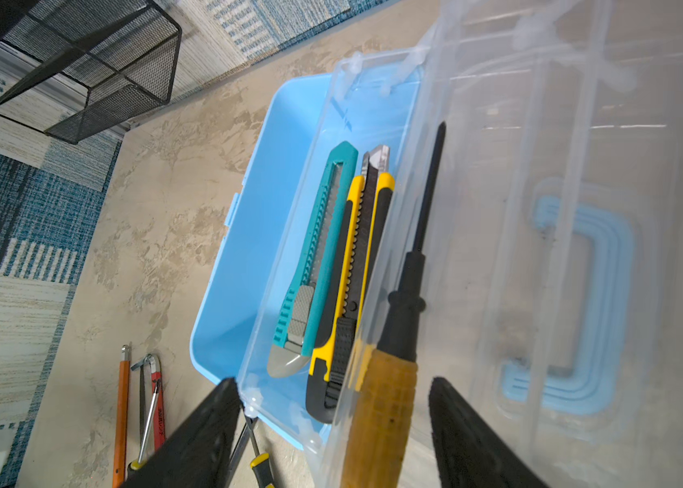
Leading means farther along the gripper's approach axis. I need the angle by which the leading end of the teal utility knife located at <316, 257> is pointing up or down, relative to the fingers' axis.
up by 51°
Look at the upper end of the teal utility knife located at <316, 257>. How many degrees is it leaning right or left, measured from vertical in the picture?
right by 15°
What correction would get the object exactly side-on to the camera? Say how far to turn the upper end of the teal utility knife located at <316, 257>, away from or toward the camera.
turn it toward the camera by 10°
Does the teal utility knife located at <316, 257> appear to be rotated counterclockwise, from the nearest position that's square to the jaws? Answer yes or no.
no
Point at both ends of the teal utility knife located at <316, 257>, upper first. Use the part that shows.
<347, 141> and <284, 380>
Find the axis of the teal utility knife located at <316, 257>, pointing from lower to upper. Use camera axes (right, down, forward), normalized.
[0.25, -0.94, 0.21]
